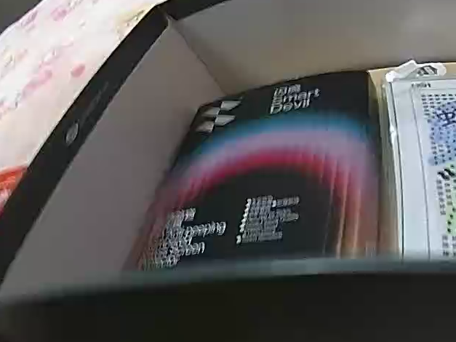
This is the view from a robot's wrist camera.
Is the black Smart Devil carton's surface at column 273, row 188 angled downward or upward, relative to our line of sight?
up
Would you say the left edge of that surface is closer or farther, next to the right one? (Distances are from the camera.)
farther
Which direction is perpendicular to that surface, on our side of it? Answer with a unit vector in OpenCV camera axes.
[-0.45, -0.71, -0.55]
